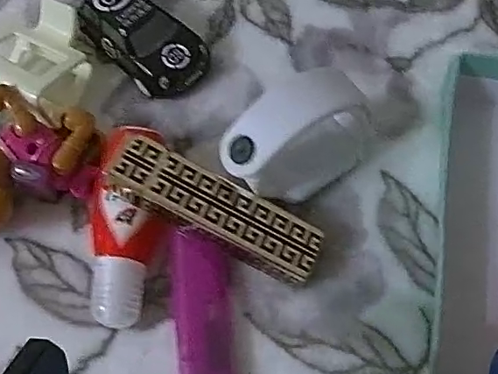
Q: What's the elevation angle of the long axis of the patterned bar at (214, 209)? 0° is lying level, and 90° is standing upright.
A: 18 degrees
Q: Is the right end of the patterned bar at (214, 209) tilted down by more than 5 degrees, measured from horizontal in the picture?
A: yes
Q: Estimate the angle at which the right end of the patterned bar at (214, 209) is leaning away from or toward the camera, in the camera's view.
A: away from the camera by 2 degrees
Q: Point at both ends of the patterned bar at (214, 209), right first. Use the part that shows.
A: (315, 265) and (114, 153)
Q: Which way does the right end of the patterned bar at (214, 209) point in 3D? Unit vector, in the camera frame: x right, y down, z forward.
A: x=0.87, y=0.49, z=0.06
